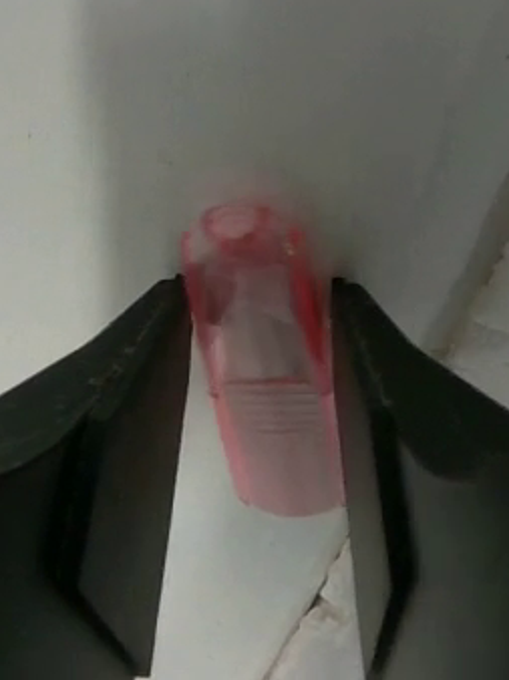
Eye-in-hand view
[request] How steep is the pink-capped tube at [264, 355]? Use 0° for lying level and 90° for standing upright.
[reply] 6 deg
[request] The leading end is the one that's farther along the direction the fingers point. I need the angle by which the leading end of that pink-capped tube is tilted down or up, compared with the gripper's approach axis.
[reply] up by 72 deg
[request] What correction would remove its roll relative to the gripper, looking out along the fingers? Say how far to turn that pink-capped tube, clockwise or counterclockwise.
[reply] turn it clockwise by 7 deg
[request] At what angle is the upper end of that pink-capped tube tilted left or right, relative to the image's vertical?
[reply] left by 10 deg
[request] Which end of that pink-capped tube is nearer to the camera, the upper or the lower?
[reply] upper
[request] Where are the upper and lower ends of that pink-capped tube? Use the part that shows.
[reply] [236, 202] and [293, 518]
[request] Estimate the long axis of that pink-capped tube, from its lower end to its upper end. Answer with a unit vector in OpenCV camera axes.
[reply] (-0.14, -0.75, -0.65)
